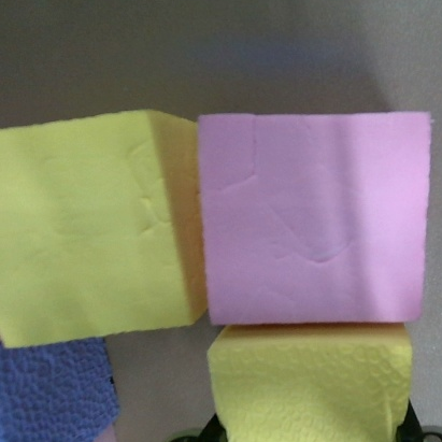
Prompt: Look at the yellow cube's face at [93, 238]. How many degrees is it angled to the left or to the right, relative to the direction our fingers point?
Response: 5 degrees to the right.

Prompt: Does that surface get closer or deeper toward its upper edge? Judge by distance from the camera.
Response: Closer.

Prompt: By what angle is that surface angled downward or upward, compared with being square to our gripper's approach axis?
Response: 5 degrees downward.

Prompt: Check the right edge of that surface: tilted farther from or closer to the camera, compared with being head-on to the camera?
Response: Closer to the camera.

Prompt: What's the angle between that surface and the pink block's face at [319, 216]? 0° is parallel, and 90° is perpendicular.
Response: 5 degrees.

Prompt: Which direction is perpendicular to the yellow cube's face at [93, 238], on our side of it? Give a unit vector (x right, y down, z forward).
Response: x=-0.19, y=0.13, z=-0.97

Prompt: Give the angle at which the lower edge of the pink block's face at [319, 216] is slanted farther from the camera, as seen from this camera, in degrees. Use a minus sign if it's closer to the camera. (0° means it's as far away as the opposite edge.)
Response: 4

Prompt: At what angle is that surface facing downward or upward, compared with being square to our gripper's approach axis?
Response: 2 degrees downward.

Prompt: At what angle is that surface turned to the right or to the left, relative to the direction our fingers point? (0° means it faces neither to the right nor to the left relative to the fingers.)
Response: 1 degree to the right.

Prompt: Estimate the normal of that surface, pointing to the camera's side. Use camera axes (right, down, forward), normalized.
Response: x=-0.27, y=0.08, z=-0.96

